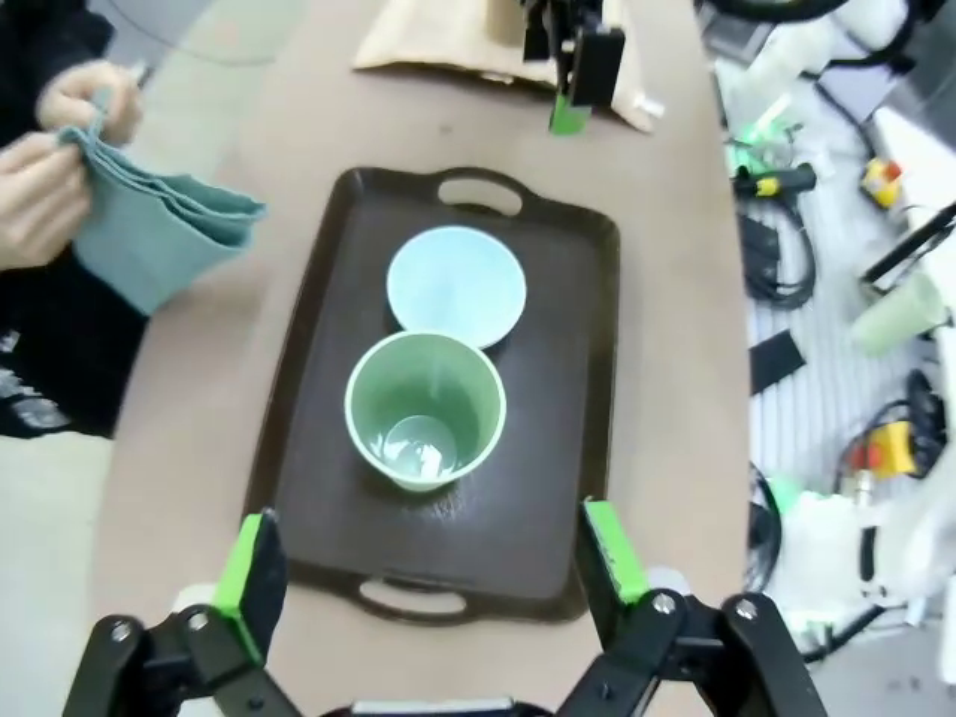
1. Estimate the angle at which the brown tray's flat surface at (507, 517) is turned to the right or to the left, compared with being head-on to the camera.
Right by 11°.
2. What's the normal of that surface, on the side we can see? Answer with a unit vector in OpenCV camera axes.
[0.14, -0.34, -0.93]
